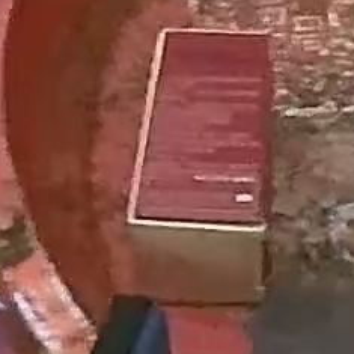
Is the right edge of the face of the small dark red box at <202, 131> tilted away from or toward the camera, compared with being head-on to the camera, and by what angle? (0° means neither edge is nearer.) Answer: Toward by 5 degrees.
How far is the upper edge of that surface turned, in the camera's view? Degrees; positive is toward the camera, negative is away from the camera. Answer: -44
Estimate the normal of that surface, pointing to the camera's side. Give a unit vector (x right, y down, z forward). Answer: (-0.09, -0.66, -0.75)
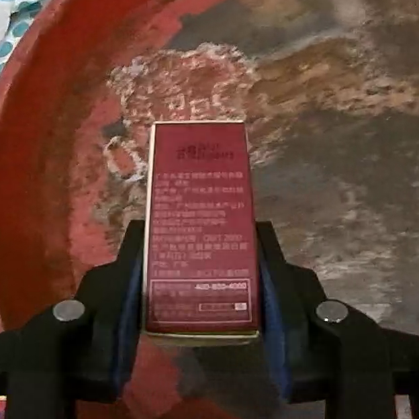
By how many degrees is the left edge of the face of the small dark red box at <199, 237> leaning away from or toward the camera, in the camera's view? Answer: Away by 1 degree.
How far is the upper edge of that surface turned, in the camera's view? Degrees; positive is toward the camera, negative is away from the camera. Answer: -19
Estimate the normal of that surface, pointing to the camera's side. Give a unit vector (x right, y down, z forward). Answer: (0.00, -0.39, -0.92)
